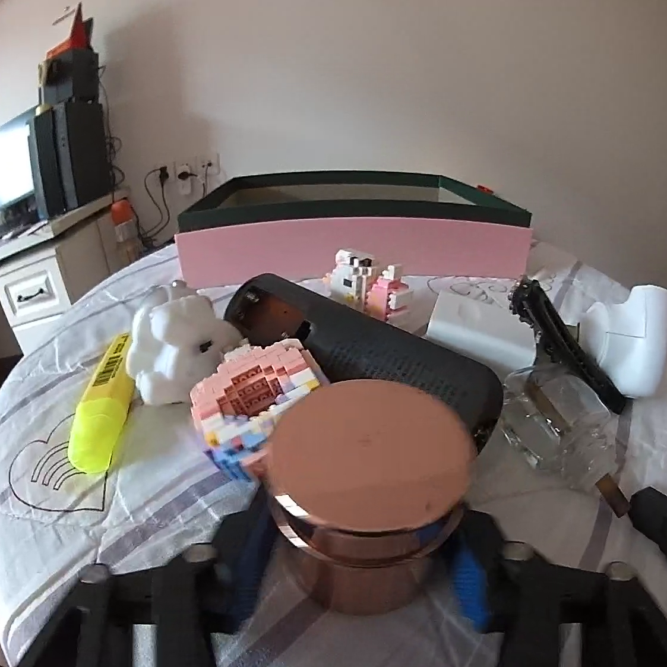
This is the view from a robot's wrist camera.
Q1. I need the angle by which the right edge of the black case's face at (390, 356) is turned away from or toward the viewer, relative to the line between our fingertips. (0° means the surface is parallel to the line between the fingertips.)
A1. Toward the viewer by 14 degrees

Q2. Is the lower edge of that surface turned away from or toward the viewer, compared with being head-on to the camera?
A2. Toward the viewer

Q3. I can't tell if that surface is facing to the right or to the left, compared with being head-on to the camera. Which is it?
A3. To the left

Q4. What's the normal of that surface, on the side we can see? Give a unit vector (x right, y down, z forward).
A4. x=-0.28, y=-0.61, z=-0.74

